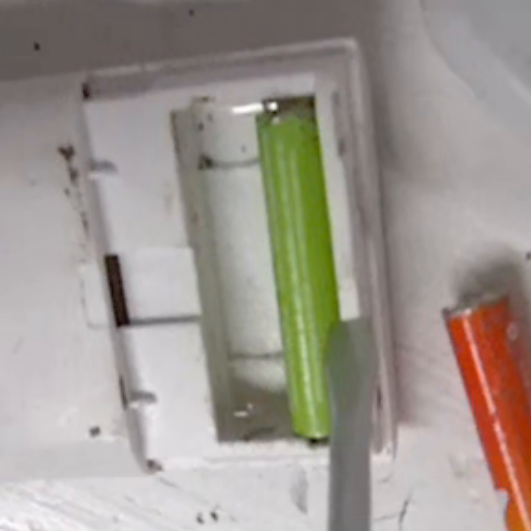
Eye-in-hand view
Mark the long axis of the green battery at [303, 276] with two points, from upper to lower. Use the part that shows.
[287, 100] and [317, 441]

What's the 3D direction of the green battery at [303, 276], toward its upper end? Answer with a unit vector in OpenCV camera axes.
x=-0.10, y=-0.99, z=-0.09

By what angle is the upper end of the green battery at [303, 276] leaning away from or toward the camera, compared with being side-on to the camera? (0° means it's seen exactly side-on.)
6 degrees toward

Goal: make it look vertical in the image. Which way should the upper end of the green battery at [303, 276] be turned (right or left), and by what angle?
turn it 5 degrees right

